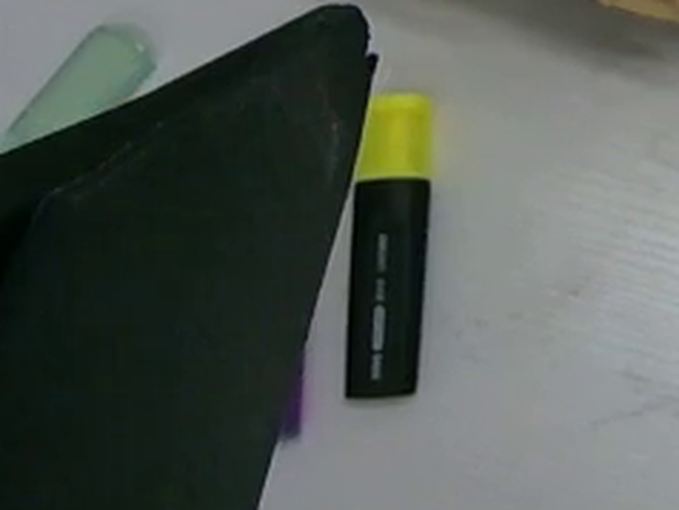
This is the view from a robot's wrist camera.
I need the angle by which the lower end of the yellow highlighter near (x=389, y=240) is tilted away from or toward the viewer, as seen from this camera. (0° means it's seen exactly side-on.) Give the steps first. Ends: lower (x=377, y=396); upper (x=400, y=94)
Axis, upper to lower (right, down, forward): (-0.05, 0.99, -0.16)
Result: toward the viewer by 10 degrees
